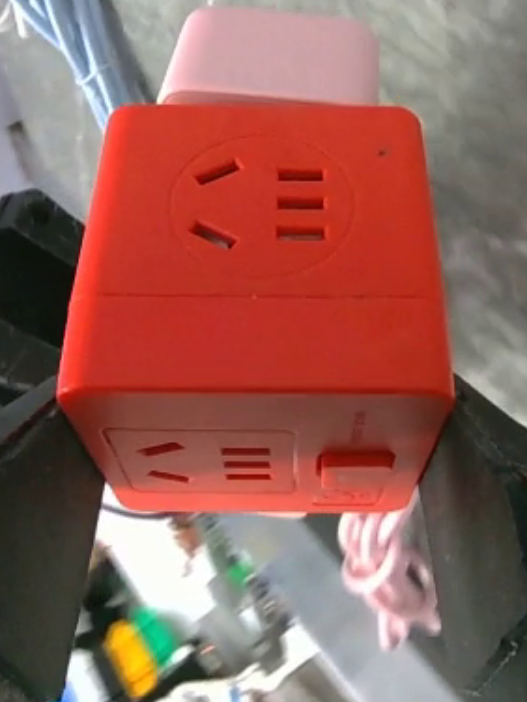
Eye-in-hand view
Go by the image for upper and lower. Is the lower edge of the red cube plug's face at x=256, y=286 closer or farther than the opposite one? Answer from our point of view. closer
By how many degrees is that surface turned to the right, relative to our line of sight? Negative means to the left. -3
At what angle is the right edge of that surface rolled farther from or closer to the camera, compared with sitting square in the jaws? 1 degree farther
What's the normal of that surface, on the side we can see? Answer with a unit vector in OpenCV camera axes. [-0.03, -0.41, -0.91]
